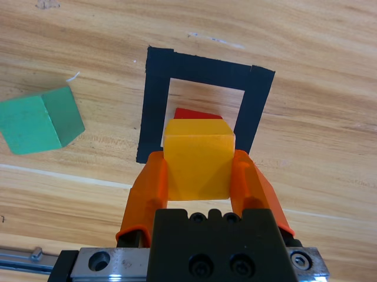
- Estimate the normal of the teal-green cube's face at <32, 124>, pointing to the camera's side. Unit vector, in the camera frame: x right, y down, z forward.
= x=0.00, y=0.38, z=-0.92
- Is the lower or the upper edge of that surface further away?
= lower
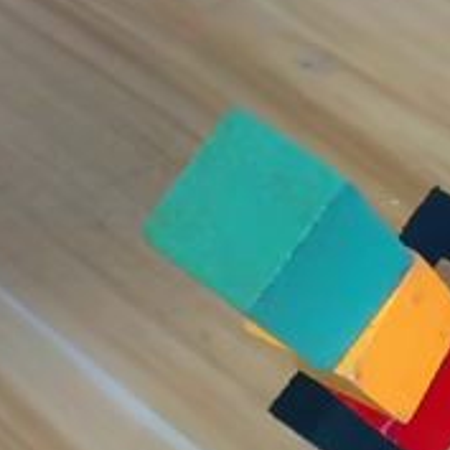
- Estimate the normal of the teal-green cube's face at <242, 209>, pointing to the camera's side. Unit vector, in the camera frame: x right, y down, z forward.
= x=-0.52, y=-0.44, z=-0.73
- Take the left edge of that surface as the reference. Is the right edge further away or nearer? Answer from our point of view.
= nearer
